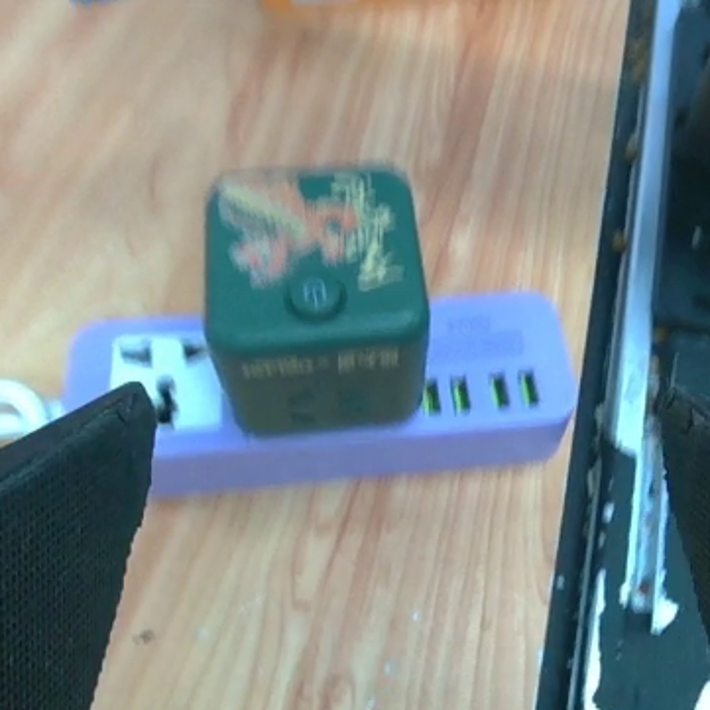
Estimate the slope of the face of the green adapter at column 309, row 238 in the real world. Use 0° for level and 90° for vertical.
4 degrees
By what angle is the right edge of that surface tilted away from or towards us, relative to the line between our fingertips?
away by 1 degree
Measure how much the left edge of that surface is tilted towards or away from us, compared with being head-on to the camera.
away by 5 degrees
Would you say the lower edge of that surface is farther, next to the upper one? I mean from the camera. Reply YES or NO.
NO
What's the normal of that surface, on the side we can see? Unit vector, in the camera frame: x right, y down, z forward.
(-0.03, -0.46, -0.89)
